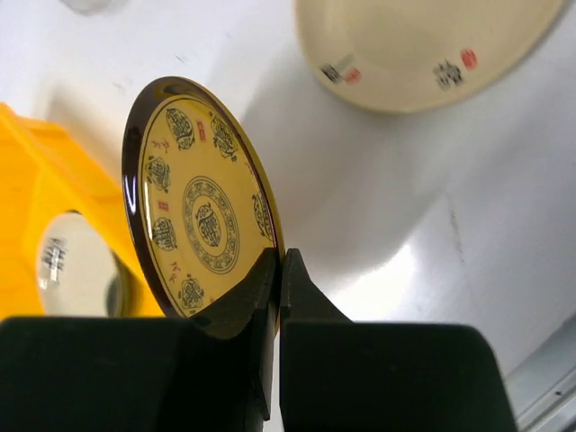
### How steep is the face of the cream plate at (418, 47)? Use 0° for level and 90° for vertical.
1 degree

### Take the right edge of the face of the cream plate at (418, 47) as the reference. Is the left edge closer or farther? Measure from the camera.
farther

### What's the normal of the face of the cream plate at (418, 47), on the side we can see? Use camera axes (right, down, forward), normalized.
[-0.50, 0.07, -0.86]

